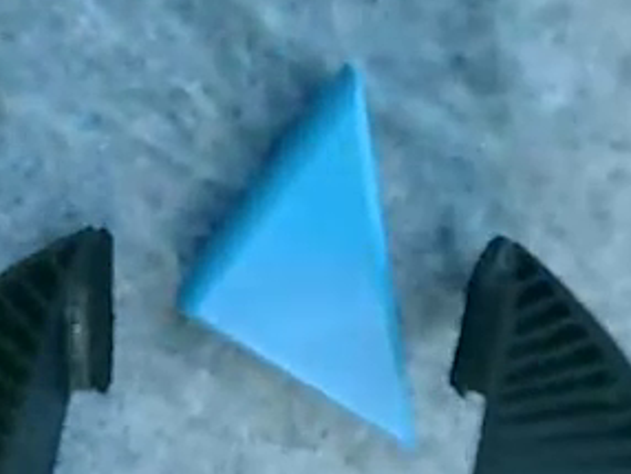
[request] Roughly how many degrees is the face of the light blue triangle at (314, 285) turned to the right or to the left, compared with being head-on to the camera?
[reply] right by 9°
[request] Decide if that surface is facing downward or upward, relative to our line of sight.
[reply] down
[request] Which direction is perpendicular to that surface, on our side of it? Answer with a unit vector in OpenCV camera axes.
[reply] (0.14, 0.40, -0.90)
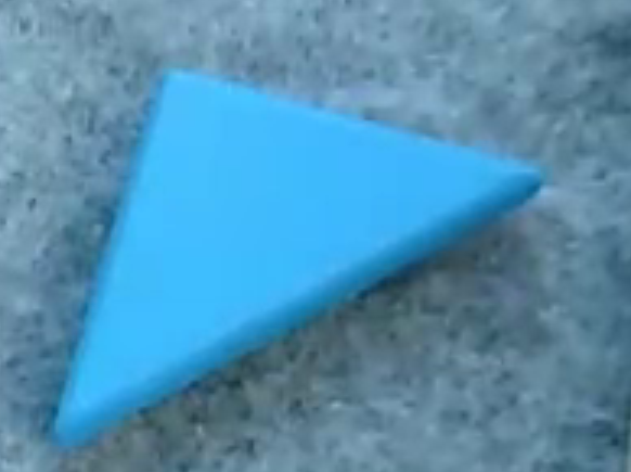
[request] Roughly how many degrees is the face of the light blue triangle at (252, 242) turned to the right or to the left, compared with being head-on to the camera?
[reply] right by 4°
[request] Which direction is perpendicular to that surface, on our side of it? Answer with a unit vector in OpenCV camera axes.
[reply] (0.11, -0.25, -0.96)
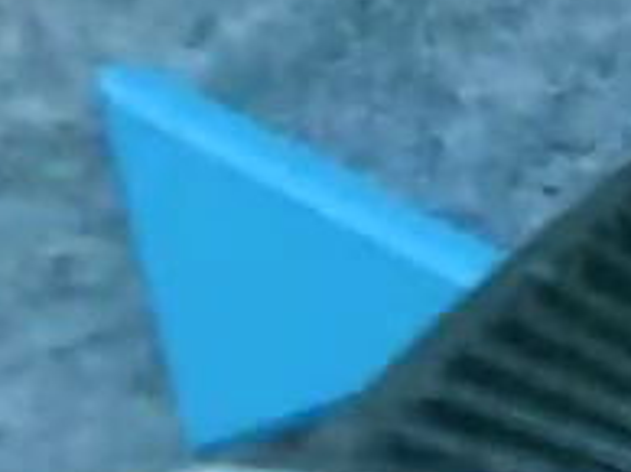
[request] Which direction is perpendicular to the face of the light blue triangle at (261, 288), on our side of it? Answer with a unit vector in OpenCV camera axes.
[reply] (-0.50, 0.33, -0.80)
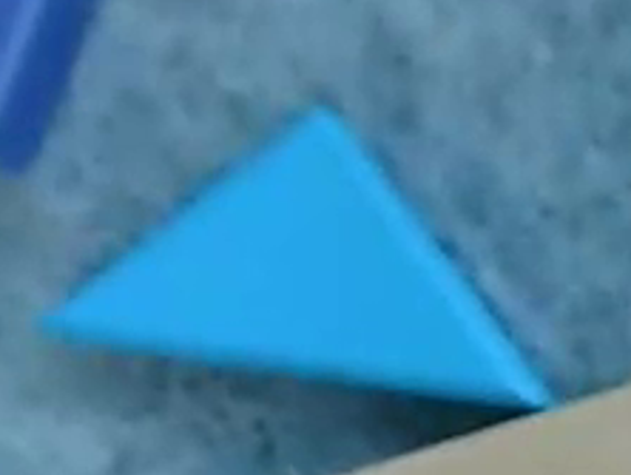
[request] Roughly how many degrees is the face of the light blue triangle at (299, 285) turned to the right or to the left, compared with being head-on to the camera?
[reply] left by 22°
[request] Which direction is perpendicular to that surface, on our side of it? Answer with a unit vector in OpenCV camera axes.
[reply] (-0.36, -0.22, -0.91)
